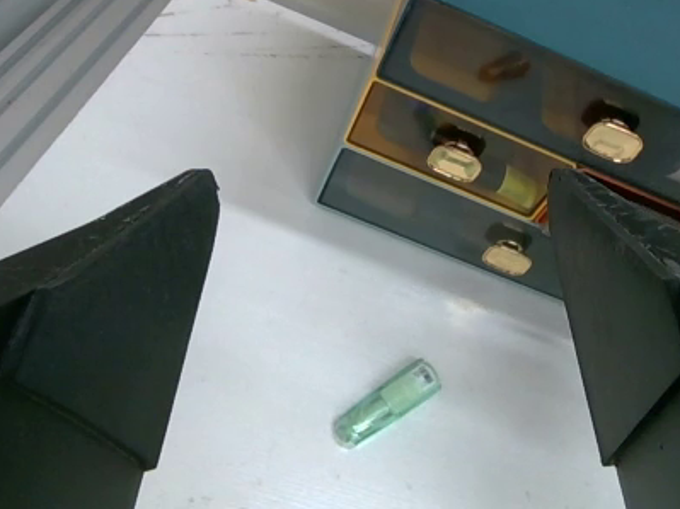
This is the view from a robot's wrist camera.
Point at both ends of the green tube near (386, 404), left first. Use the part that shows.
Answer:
(335, 438) and (435, 371)
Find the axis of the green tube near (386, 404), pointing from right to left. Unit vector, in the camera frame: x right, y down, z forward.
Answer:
[-0.81, 0.38, -0.46]
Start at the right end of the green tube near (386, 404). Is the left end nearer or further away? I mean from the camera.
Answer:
nearer
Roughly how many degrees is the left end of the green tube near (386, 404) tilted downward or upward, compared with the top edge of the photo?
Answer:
34 degrees downward
